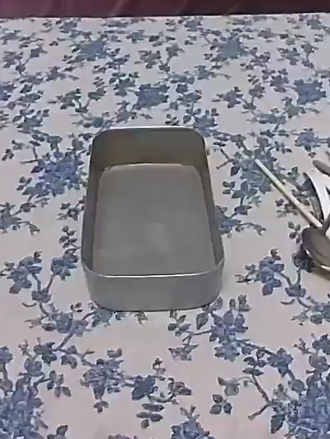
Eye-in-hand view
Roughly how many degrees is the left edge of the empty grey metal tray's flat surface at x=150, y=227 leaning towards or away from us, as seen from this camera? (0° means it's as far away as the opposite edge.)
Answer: 2 degrees away
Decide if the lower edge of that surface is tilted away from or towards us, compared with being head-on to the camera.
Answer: towards
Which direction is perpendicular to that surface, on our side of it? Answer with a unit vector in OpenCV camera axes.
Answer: (-0.01, -0.68, -0.74)
